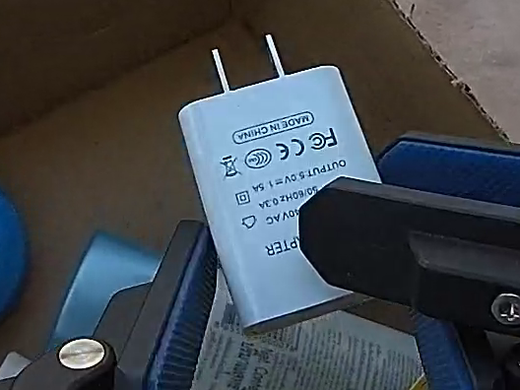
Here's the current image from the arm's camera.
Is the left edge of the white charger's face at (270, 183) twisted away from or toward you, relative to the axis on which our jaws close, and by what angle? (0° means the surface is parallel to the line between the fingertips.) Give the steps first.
Normal (right, down, forward): [-0.02, -0.17, -0.99]
Line between the fingertips: [1.00, 0.01, -0.07]
Result: toward me by 3°
